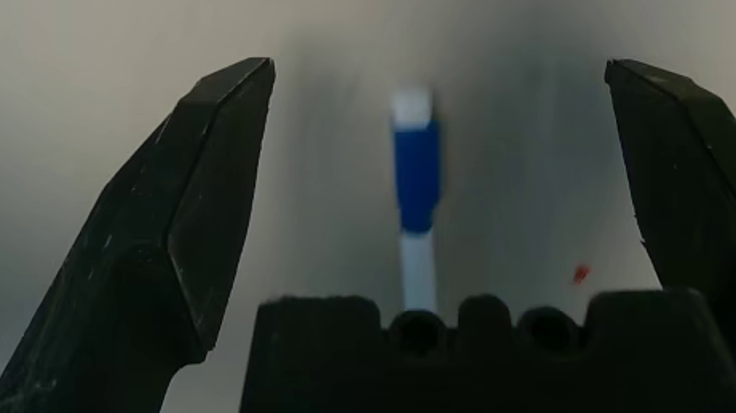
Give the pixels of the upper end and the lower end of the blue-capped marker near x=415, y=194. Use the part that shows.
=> x=414, y=86 and x=417, y=311
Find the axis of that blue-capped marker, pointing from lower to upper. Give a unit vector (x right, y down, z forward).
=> x=-0.04, y=-0.83, z=-0.56
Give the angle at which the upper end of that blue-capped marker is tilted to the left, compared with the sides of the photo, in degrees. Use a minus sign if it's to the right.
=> 1
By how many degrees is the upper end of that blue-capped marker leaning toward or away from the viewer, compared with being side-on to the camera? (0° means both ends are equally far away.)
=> toward the viewer by 34°
